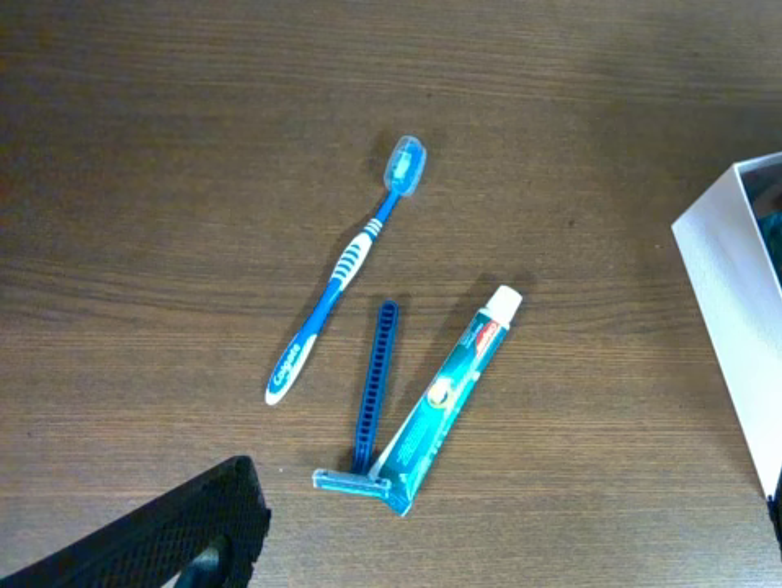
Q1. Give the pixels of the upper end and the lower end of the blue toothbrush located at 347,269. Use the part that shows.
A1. 424,143 and 266,403

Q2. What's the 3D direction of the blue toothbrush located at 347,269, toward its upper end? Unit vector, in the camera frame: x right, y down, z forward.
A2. x=0.49, y=-0.87, z=0.12

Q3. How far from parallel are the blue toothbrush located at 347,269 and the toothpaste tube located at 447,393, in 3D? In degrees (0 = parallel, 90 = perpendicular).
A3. 6 degrees

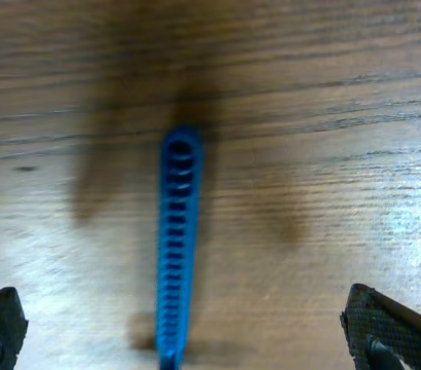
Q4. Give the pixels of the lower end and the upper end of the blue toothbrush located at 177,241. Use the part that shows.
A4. 170,369 and 183,126

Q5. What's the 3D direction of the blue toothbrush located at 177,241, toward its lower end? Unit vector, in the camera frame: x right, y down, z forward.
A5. x=-0.09, y=0.87, z=0.48

